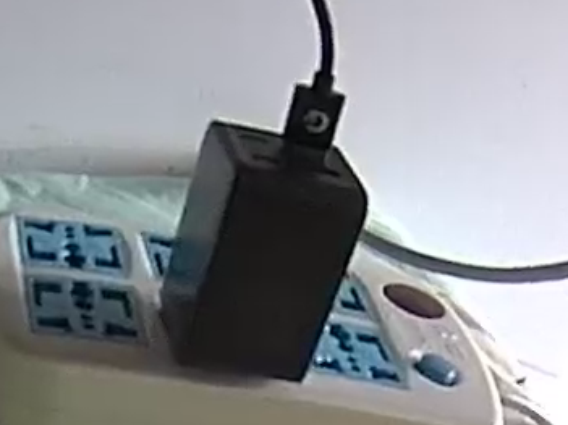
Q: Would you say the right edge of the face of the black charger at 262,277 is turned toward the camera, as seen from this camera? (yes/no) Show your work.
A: Normal (right, down, forward): x=0.18, y=0.46, z=-0.87
Result: no
